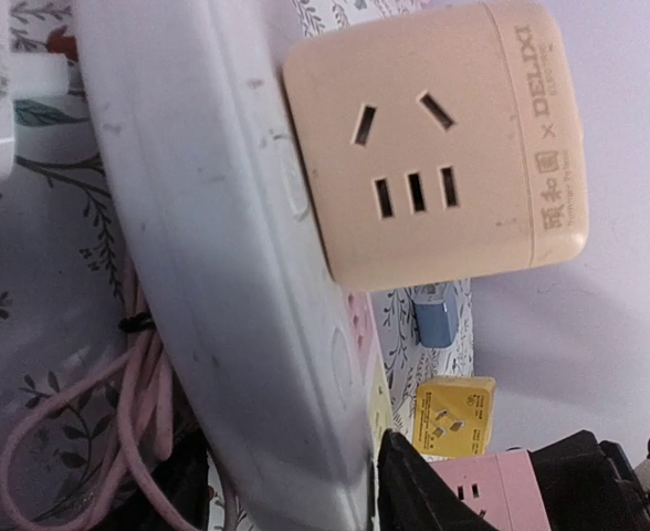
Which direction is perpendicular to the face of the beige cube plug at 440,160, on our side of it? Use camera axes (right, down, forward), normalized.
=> [-0.13, 0.35, -0.93]
